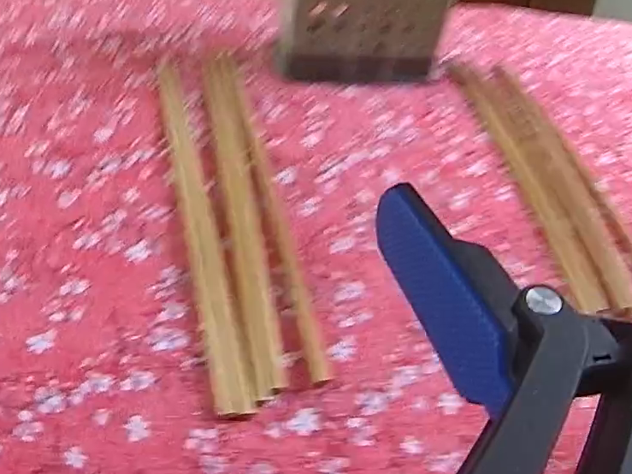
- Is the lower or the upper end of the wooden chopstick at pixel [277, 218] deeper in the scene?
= upper
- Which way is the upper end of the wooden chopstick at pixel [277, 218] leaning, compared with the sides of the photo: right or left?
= left
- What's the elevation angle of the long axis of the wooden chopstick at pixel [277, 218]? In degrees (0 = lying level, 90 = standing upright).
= 1°
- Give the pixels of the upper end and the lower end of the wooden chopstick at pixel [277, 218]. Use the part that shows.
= [225, 53] and [324, 383]
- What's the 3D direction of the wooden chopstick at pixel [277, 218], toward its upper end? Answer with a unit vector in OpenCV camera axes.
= (-0.28, -0.75, 0.60)
